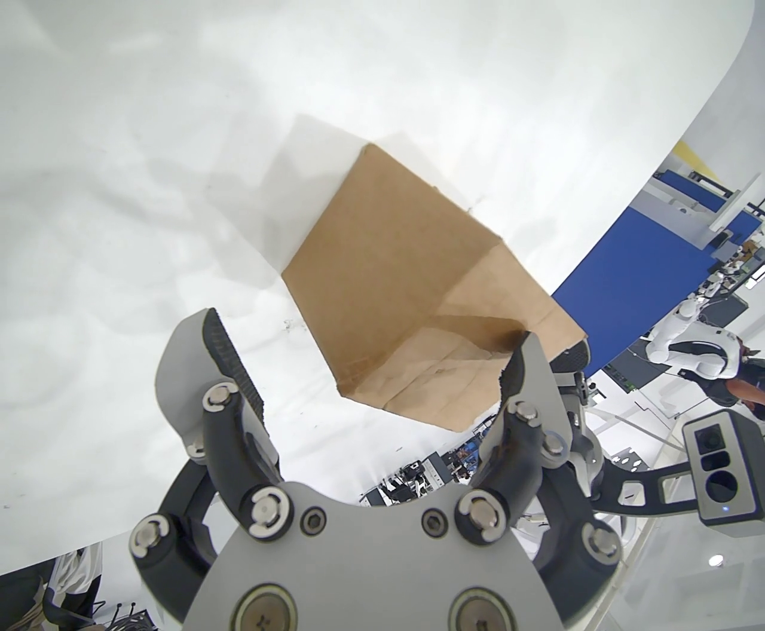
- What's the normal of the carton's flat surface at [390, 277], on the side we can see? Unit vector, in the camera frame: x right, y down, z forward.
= [-0.56, -0.17, -0.81]
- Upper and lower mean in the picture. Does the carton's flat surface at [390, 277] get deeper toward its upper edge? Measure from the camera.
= Yes.
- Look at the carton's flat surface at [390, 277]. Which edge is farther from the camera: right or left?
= Left.
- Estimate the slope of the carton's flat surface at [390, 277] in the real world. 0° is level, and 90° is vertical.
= 89 deg.
